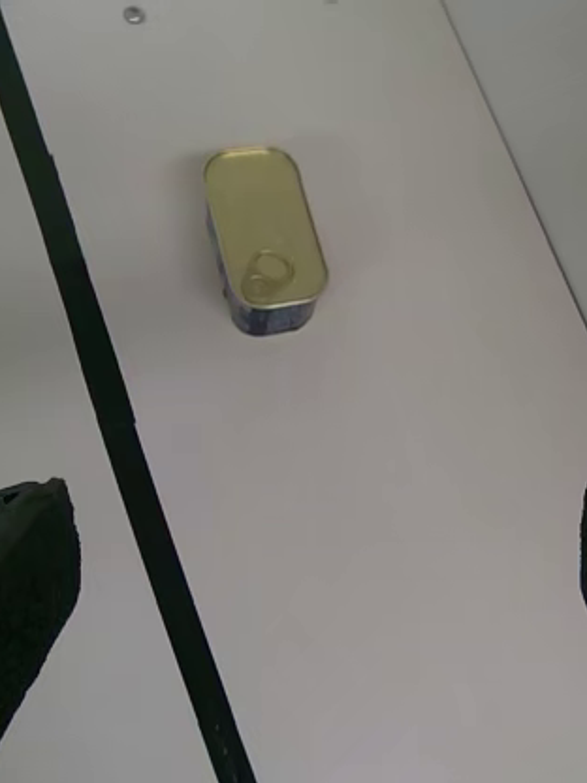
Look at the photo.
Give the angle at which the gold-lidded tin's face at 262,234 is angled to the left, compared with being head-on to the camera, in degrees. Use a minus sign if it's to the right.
-5

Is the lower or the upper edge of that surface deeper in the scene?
Upper

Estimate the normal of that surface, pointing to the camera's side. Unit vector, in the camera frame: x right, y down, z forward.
x=0.10, y=-0.29, z=-0.95

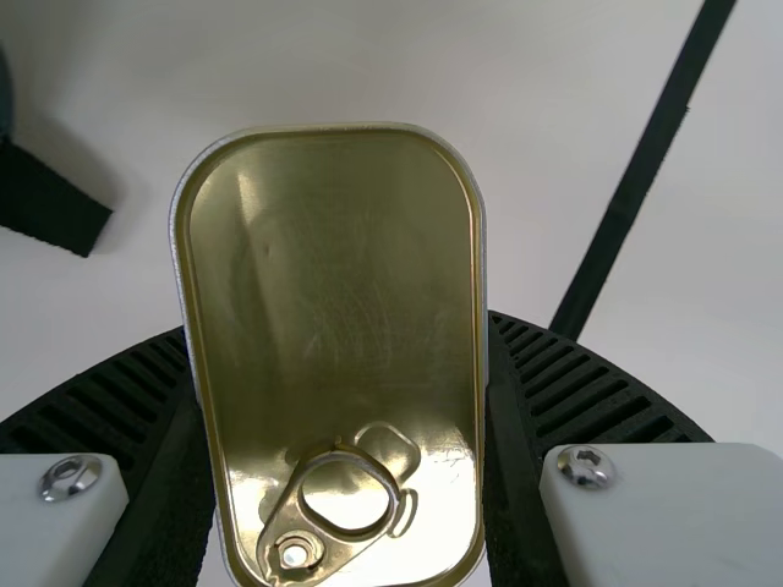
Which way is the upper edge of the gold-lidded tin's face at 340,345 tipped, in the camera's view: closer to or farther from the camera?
Closer

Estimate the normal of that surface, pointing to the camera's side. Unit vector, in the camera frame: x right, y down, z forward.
x=0.08, y=0.11, z=-0.99

